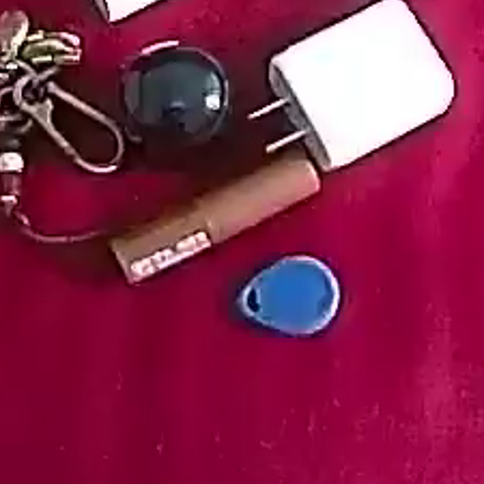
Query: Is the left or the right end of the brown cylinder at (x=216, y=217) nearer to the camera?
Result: The left end.
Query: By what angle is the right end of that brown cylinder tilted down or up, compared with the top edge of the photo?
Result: Up by 27 deg.
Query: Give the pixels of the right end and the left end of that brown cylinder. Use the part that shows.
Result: (x=314, y=165) and (x=118, y=267)
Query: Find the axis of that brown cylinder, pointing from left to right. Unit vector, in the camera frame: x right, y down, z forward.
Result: [0.87, -0.47, 0.17]
